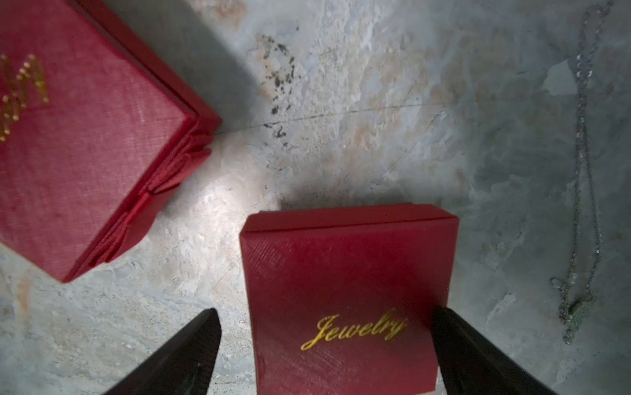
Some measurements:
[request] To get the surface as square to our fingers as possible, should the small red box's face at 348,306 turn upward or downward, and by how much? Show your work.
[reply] Normal (right, down, forward): (0.08, 0.24, -0.97)
Fingers: (0.03, -0.45, 0.89)
Result: turn it down by 13 deg
